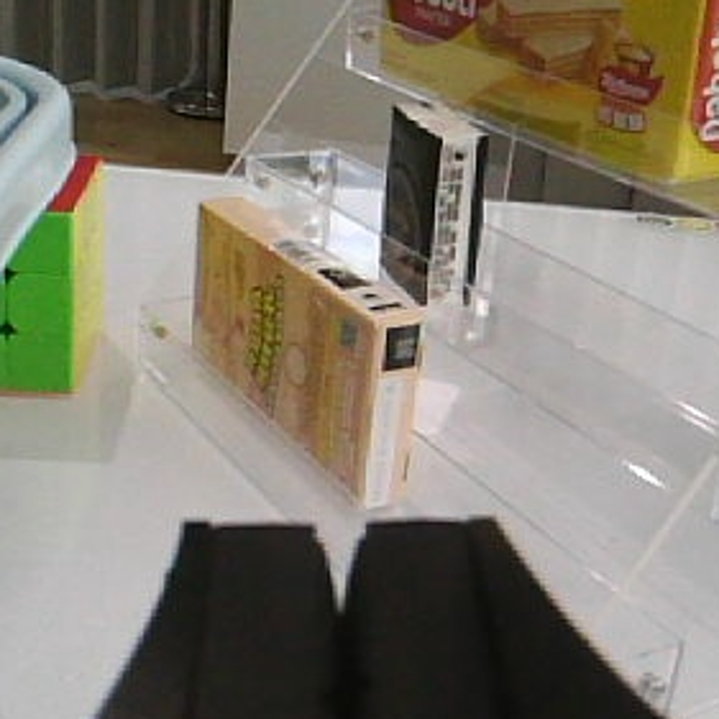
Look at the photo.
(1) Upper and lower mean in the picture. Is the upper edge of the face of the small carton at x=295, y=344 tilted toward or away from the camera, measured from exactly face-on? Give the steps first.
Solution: Normal (right, down, forward): [-0.84, 0.15, -0.52]
Result: Toward.
